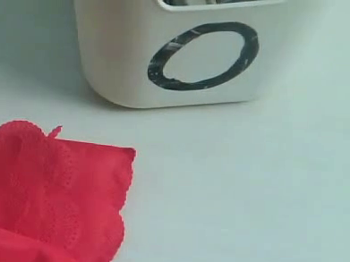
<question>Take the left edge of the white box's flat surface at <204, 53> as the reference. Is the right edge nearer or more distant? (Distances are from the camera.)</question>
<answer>More distant</answer>
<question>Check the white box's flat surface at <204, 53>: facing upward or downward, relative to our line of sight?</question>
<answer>Downward</answer>
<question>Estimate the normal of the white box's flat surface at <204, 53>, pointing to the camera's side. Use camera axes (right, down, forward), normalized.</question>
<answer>(0.13, 0.86, -0.50)</answer>
